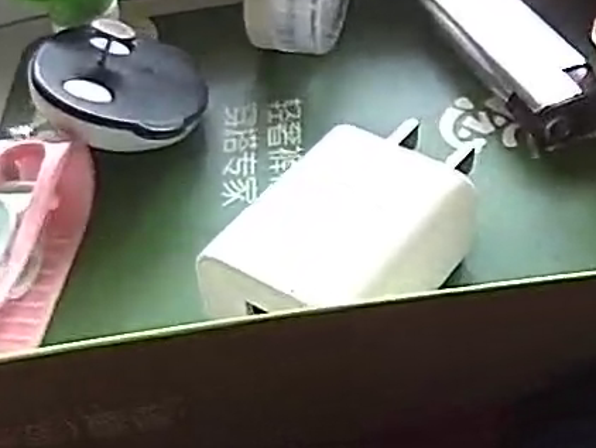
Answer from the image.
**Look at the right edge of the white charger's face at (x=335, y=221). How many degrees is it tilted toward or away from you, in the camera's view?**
5 degrees toward me

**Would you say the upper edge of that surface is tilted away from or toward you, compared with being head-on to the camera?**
Away from me

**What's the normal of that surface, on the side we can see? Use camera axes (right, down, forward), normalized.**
[-0.09, -0.72, -0.69]

